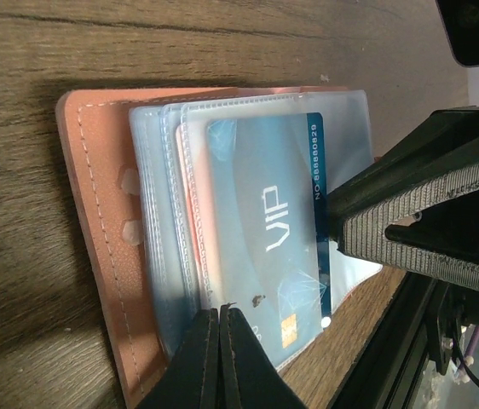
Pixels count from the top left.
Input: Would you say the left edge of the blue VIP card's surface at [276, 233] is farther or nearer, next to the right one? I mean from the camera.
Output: nearer
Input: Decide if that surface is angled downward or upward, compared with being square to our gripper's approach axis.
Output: up
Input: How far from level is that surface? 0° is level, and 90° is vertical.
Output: 7°
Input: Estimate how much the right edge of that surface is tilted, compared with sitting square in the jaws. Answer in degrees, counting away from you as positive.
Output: 41
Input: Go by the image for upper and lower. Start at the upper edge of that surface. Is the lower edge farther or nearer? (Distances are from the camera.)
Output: farther
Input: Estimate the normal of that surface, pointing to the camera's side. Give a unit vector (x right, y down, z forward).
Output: [0.69, 0.08, -0.72]
